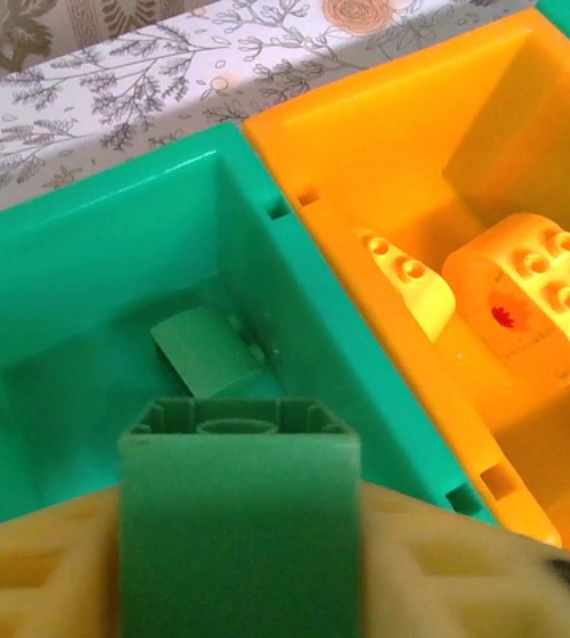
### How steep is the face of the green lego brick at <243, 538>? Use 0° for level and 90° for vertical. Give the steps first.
Normal (right, down, forward): x=0.15, y=0.04, z=-0.99
Up: x=0.12, y=-0.39, z=-0.91
Result: 25 deg

